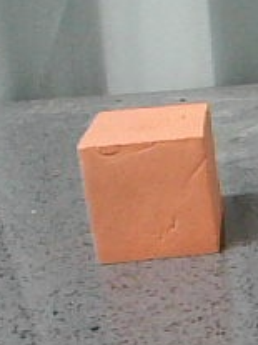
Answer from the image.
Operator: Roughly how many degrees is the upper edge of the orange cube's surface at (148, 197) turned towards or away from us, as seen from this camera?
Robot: Towards by 21°.
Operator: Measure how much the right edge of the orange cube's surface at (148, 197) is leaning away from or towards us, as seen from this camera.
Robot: Towards by 5°.
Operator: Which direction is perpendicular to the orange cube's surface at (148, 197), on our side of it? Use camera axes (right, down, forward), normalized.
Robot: x=-0.10, y=0.33, z=-0.94
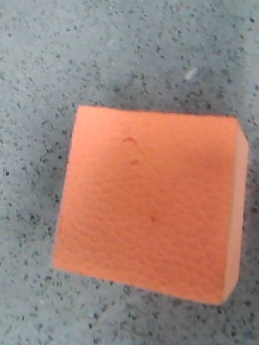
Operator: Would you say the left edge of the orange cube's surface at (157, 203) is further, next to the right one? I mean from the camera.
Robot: Yep.
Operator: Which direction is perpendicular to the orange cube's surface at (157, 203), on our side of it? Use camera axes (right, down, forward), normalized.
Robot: x=-0.29, y=-0.10, z=-0.95
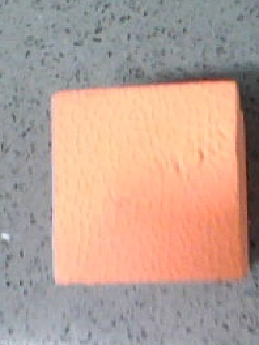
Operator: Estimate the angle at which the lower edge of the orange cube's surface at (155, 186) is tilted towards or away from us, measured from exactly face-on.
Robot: Towards by 5°.
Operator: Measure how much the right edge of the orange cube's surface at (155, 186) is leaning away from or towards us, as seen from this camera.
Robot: Towards by 9°.
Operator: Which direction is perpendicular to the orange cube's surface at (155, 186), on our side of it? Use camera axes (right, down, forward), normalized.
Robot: x=-0.20, y=-0.10, z=-0.97
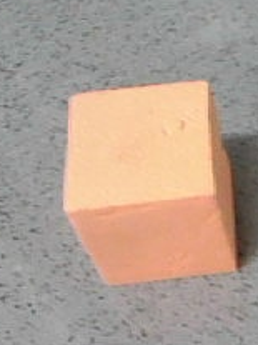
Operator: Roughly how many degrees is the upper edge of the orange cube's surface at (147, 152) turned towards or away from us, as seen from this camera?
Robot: Away by 37°.
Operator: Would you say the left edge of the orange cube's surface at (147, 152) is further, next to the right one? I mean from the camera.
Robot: Yep.
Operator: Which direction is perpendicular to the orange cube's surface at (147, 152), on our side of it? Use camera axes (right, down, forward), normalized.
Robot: x=-0.23, y=-0.57, z=-0.79
